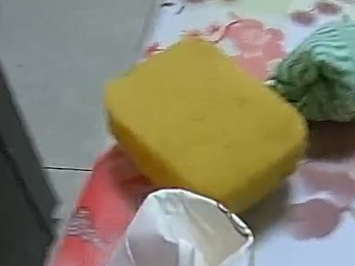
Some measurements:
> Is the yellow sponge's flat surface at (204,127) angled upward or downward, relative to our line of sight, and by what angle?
39° upward
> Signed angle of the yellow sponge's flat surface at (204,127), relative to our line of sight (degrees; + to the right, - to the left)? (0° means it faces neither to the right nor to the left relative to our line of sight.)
-3
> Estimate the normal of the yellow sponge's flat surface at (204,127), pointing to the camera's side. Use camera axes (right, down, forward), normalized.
x=-0.09, y=-0.62, z=-0.78
